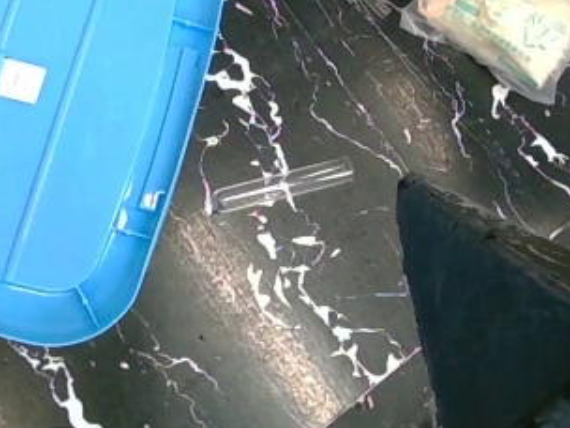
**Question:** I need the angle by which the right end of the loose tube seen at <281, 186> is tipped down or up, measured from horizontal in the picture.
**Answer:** 15 deg up.

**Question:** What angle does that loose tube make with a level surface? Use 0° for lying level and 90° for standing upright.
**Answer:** 0 deg.

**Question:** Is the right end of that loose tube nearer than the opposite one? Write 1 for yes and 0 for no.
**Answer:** 0

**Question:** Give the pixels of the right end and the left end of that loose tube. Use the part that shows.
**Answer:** <352, 167> and <212, 204>

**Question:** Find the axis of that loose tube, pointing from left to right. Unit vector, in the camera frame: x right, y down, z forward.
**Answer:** (0.92, -0.26, 0.29)

